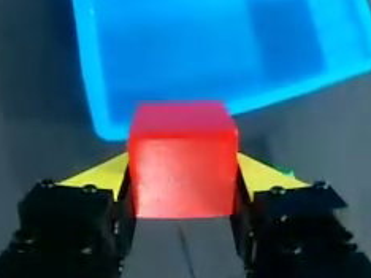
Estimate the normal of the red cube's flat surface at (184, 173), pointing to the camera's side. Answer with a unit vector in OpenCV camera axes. (0.03, 0.33, -0.94)
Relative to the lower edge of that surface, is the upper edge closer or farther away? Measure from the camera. closer
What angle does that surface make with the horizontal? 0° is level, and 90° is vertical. 19°
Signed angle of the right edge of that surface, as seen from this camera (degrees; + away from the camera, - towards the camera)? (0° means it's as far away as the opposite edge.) 2
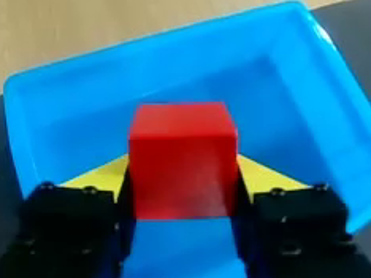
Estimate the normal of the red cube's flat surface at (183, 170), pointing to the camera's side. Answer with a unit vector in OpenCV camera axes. (0.03, 0.43, -0.90)
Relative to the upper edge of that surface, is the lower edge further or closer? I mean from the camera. further
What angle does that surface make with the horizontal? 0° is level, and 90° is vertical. 42°
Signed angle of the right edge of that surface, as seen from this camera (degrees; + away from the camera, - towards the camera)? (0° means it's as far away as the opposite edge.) 1
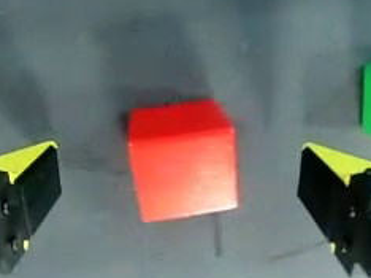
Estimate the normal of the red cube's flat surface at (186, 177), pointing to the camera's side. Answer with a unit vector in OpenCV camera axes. (0.15, 0.40, -0.90)
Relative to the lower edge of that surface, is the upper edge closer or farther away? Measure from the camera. closer
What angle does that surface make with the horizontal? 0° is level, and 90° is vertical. 0°
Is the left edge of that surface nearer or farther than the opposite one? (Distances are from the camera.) nearer
